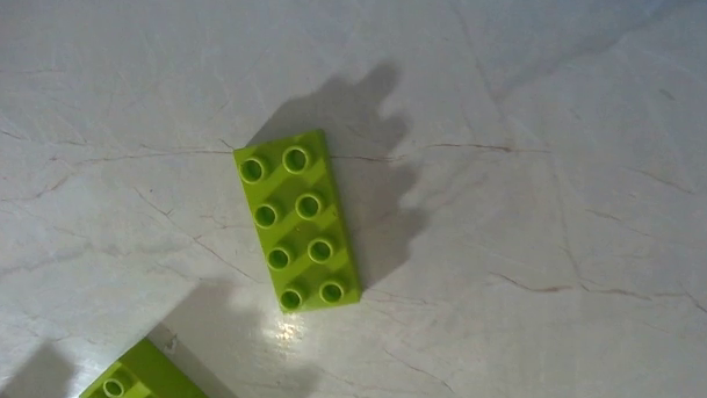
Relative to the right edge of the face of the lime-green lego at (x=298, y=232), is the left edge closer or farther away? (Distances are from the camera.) farther away
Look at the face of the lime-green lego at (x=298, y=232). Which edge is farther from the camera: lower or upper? the lower edge
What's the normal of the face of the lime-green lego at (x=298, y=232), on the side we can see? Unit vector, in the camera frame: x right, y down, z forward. [-0.16, 0.19, -0.97]
